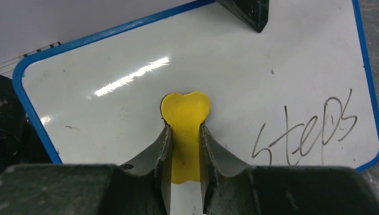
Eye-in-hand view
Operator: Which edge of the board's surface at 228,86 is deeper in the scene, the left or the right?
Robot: Right
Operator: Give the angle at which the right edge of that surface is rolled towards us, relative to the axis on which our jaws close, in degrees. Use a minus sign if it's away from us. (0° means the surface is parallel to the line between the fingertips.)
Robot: -11
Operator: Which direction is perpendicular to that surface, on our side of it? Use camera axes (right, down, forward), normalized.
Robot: (0.20, 0.08, -0.98)
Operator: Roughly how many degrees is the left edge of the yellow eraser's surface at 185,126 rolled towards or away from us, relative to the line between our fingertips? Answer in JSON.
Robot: {"direction": "towards", "degrees": 10}
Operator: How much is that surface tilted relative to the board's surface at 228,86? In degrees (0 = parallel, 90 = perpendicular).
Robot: 2°
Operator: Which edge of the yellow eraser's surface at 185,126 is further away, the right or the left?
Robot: Right
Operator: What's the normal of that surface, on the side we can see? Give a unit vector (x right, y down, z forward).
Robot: (0.17, 0.06, -0.98)
